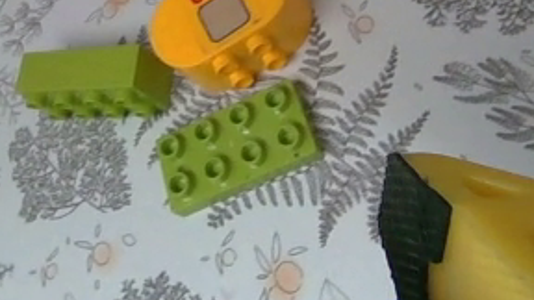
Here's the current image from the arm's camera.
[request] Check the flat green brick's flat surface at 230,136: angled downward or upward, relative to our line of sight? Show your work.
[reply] Normal (right, down, forward): (-0.35, -0.23, -0.91)
Result: Up
